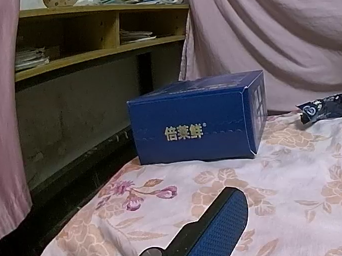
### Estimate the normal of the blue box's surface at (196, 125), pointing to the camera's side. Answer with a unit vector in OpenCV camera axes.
[-0.35, 0.26, -0.90]

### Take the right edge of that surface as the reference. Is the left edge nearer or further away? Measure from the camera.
Further away

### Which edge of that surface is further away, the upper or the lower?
Lower

